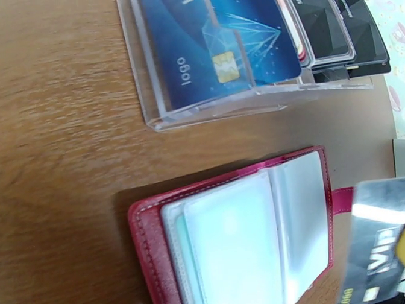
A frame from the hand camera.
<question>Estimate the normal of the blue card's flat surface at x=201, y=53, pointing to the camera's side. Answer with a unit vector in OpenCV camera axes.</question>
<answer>x=-0.48, y=0.13, z=-0.87</answer>
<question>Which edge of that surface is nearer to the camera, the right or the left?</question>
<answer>The right edge.</answer>
